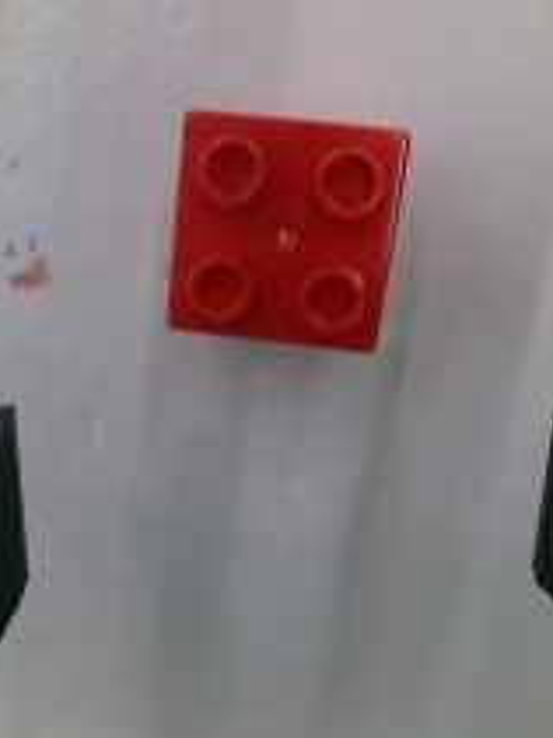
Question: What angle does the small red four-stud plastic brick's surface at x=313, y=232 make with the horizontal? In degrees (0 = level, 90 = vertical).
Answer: 4 degrees

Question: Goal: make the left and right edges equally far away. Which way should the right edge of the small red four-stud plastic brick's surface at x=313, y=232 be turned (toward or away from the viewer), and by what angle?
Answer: turn it toward the viewer by 4 degrees

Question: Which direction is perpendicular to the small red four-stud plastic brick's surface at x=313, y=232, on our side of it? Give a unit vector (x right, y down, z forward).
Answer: x=0.03, y=0.24, z=-0.97

